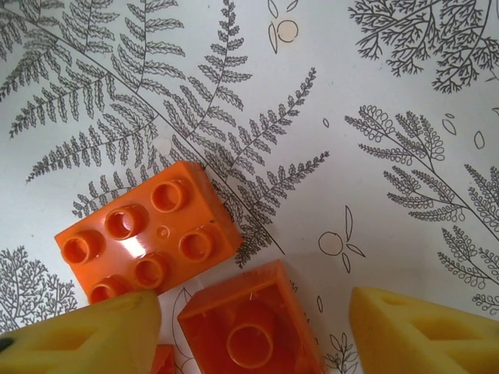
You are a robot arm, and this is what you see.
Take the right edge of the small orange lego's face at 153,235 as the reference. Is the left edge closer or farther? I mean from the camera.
farther
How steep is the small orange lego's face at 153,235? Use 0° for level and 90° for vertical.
0 deg
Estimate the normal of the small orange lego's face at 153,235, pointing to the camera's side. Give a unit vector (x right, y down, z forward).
x=-0.12, y=0.05, z=-0.99
